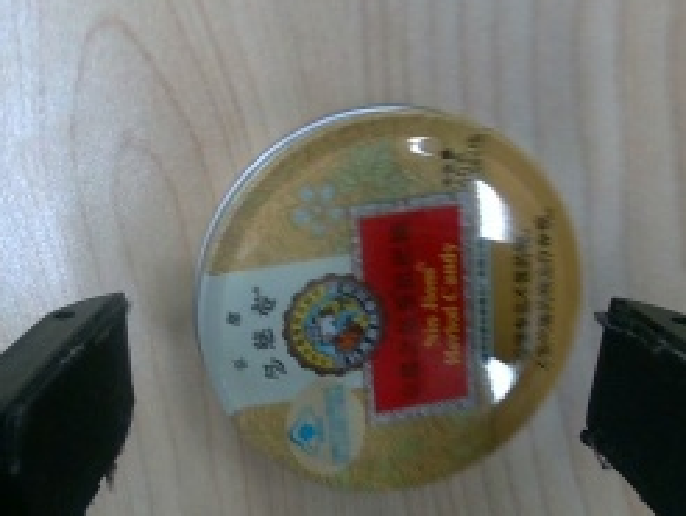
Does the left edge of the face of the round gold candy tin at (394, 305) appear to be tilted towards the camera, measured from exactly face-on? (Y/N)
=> Y
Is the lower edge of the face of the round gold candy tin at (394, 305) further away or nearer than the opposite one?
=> Further away.
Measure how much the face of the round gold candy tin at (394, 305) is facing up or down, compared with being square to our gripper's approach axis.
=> Up by 2 degrees.
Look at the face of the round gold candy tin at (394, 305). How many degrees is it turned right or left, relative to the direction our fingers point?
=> Right by 8 degrees.
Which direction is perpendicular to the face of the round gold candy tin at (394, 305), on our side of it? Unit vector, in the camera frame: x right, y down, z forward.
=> x=0.21, y=0.20, z=-0.96
